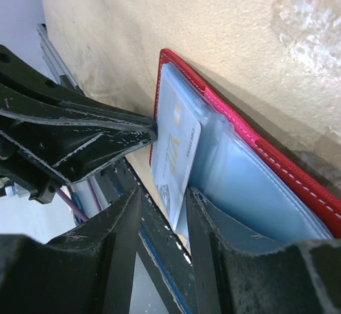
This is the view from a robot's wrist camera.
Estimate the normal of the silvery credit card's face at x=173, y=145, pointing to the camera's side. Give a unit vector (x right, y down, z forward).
x=-0.94, y=0.11, z=-0.33
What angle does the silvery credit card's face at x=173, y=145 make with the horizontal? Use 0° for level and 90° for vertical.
13 degrees.
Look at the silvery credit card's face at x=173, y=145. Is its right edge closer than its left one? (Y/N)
Y
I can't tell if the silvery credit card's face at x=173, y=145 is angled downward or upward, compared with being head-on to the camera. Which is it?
Down.
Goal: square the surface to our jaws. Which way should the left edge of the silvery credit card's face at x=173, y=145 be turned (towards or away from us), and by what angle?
Turn it 71 degrees towards us.
